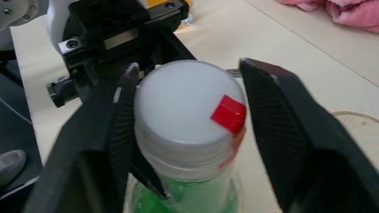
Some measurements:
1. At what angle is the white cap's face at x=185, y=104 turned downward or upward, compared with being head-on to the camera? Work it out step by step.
Normal (right, down, forward): x=0.04, y=-0.53, z=-0.85
Result: 32 degrees up
